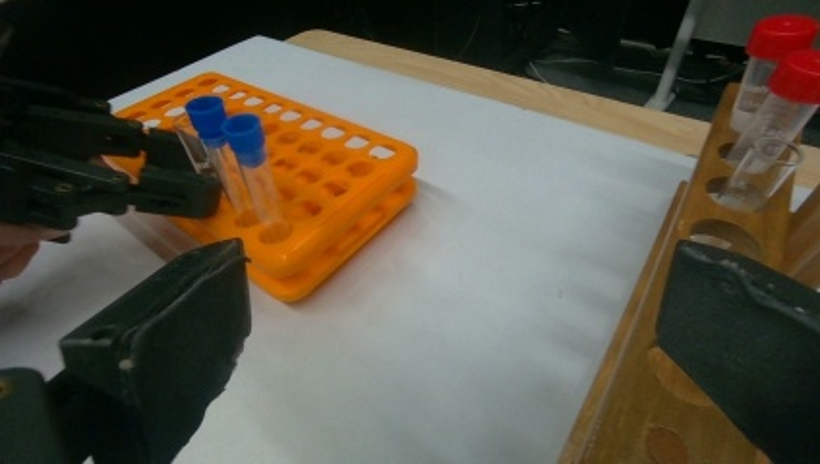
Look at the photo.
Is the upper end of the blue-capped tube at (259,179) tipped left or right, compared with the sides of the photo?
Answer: left
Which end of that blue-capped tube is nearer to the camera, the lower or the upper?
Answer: the upper end
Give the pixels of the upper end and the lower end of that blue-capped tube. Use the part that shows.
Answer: (238,115) and (280,240)
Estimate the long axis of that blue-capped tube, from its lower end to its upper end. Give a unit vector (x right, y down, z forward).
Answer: (0.02, -0.65, -0.76)
